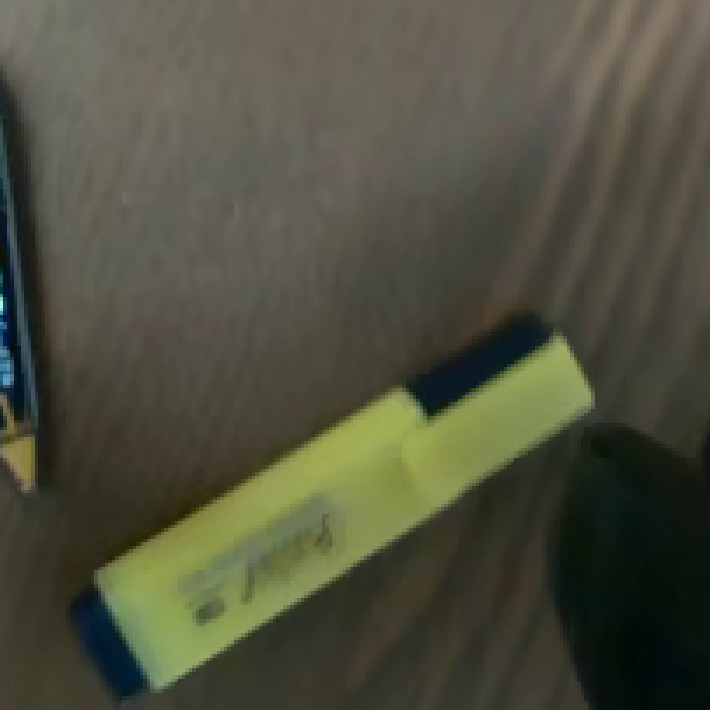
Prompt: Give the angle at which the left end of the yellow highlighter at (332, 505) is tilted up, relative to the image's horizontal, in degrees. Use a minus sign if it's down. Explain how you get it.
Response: Ends: left (96, 660); right (568, 348)
Result: -33

